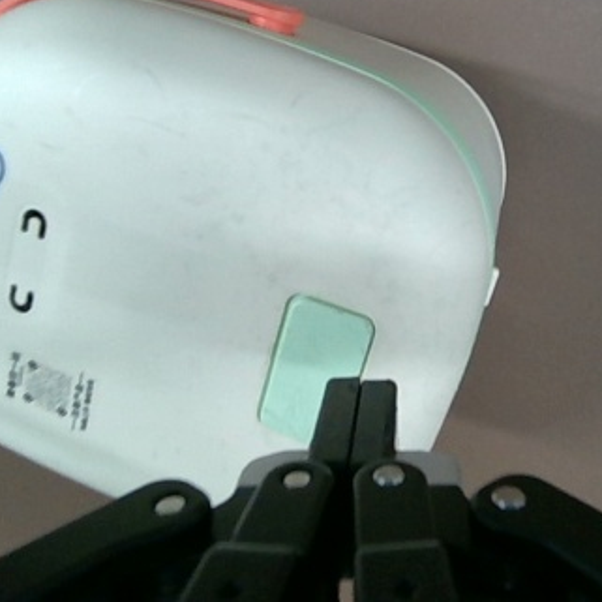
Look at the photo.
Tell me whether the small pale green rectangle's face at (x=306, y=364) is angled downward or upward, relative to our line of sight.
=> Down.
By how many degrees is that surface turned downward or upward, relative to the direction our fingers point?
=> 4° down.
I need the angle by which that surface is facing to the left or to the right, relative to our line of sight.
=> 14° left.
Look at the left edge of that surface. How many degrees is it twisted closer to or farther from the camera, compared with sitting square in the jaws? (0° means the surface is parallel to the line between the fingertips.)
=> 5° farther.
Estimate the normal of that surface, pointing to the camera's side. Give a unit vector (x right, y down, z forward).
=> [-0.23, 0.39, -0.89]
